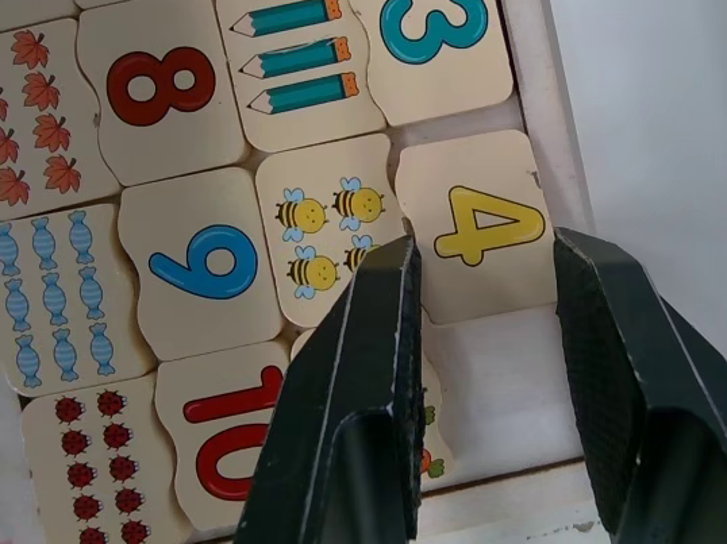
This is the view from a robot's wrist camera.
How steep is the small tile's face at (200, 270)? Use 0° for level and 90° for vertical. 3 degrees.
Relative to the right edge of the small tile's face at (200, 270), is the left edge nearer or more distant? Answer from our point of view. More distant.
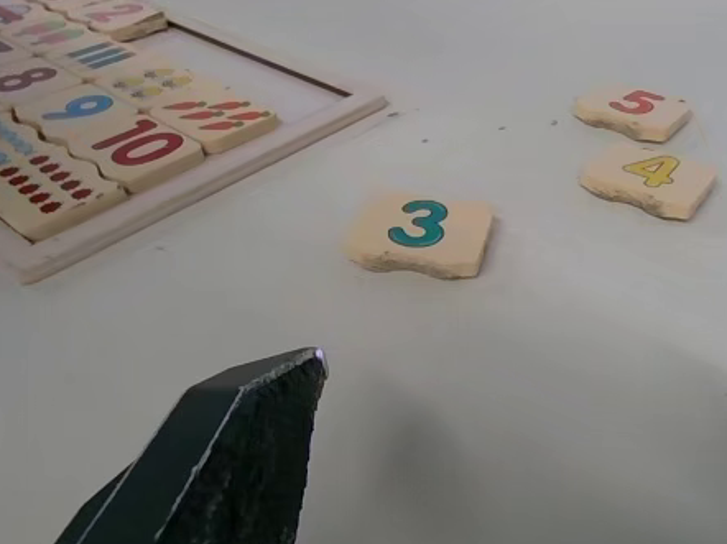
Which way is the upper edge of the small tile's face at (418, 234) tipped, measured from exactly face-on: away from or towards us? Away from us.
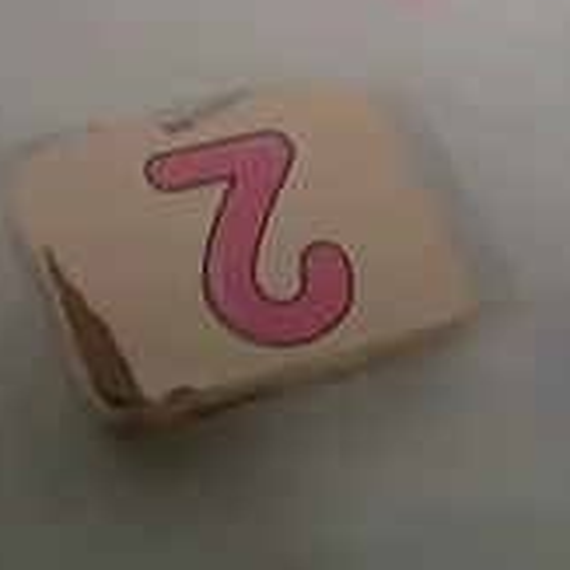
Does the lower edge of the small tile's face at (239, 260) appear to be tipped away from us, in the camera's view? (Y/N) N
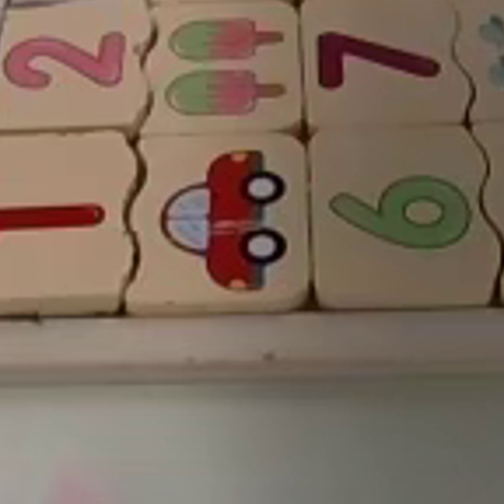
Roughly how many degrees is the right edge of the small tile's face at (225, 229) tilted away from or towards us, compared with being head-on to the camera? Towards us by 5 degrees.
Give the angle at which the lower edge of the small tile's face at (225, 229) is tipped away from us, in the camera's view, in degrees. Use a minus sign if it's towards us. -43
